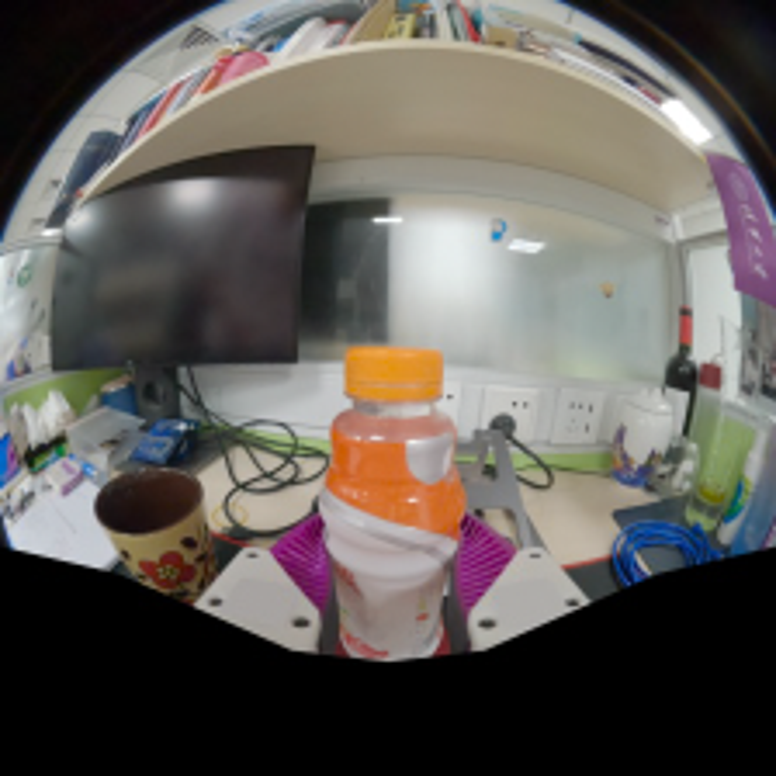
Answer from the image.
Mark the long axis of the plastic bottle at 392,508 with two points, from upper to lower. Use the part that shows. 393,348 and 391,660
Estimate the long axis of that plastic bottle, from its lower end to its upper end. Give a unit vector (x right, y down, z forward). (0.00, -1.00, -0.03)
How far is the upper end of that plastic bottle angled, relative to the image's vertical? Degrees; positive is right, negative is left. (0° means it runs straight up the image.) 0
